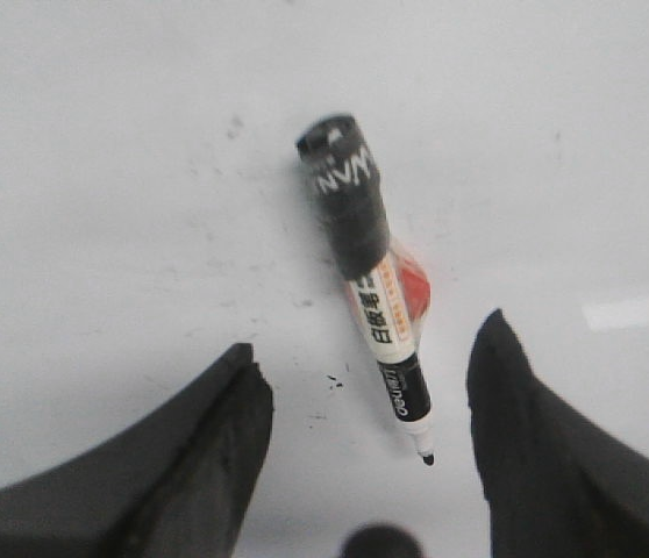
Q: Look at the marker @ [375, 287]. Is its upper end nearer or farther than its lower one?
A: Nearer
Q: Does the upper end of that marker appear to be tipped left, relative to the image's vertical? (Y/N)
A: Y
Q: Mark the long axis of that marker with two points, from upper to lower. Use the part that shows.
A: [325, 118] and [428, 465]
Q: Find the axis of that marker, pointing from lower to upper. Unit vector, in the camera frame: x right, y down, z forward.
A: x=-0.28, y=-0.80, z=-0.52
